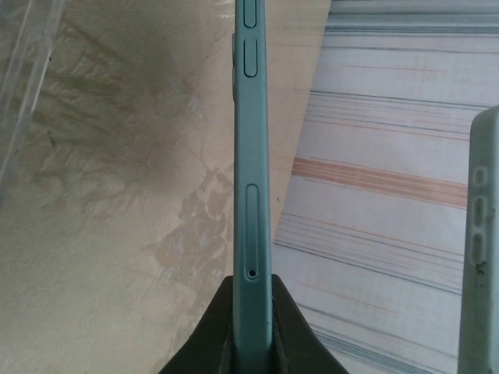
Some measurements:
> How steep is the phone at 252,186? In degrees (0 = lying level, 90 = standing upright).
15°
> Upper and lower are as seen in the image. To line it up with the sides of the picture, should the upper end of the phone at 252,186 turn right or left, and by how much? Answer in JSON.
{"turn": "right", "degrees": 1}
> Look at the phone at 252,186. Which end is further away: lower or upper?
the upper end
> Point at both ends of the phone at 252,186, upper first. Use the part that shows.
250,0 and 254,372
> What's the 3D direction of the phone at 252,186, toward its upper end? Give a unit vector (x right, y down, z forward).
x=-0.01, y=-0.99, z=0.16
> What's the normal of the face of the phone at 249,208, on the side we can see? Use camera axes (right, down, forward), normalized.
x=0.08, y=-0.16, z=-0.98
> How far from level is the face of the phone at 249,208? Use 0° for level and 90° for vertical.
67°
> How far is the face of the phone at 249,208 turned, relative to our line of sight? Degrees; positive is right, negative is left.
5
